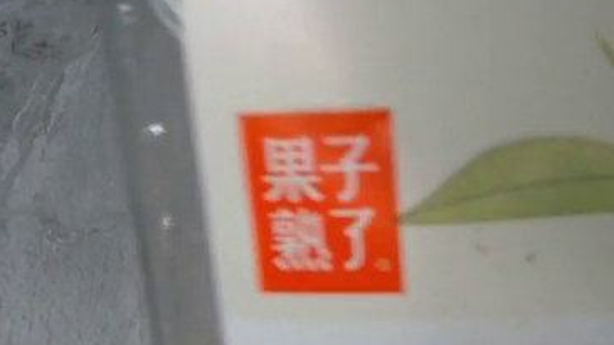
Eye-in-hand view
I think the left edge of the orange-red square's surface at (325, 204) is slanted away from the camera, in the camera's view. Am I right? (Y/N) Y
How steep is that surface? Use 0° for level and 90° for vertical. 40°
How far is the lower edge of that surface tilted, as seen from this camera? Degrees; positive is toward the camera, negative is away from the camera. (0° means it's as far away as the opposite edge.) -8
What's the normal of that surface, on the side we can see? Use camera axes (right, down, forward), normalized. x=-0.31, y=0.09, z=-0.95
